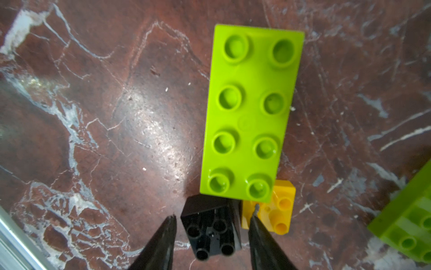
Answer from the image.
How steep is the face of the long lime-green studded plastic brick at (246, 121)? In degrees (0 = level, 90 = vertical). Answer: 1 degree
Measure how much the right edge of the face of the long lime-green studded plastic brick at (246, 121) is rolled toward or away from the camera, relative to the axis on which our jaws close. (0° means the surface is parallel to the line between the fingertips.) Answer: 5 degrees toward
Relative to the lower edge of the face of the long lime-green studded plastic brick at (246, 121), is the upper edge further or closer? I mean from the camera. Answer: Closer
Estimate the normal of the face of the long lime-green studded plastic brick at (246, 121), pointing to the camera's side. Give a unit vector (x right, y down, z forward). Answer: (-0.07, 0.24, -0.97)
